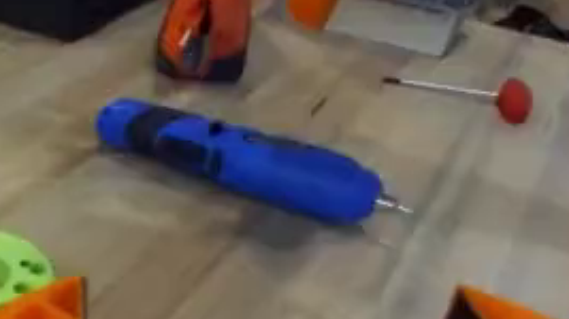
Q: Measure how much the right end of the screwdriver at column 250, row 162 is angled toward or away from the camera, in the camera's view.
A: 17° toward the camera
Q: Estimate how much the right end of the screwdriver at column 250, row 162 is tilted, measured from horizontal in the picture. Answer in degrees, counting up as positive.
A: -17
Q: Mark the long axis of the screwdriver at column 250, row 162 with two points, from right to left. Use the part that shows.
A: column 411, row 213 and column 99, row 115
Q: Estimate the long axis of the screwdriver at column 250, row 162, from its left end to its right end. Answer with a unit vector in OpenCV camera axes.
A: (0.92, 0.30, -0.24)
